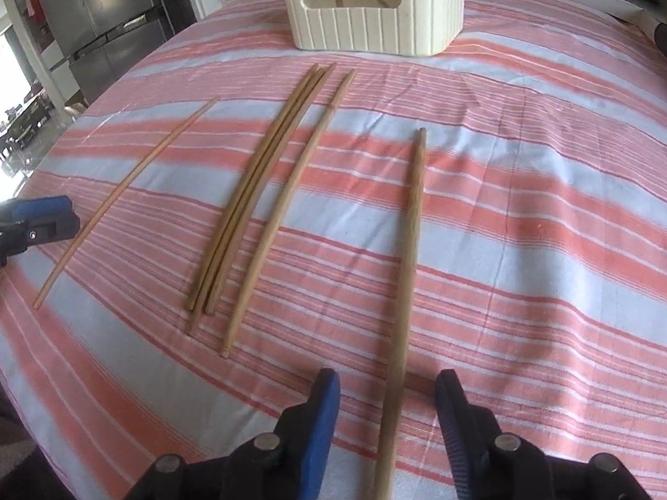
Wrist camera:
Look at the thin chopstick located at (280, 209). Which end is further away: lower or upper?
upper
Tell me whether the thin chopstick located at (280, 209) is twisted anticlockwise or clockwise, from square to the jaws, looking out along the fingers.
clockwise
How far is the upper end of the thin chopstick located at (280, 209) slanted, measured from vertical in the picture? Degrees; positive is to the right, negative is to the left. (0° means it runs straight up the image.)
24
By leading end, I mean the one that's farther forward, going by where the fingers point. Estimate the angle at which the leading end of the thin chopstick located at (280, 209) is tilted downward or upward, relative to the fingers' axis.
49 deg up
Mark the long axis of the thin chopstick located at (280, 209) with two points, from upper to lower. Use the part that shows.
(354, 70) and (224, 357)
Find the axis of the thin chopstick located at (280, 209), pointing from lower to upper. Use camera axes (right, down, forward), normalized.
x=0.26, y=-0.83, z=0.50
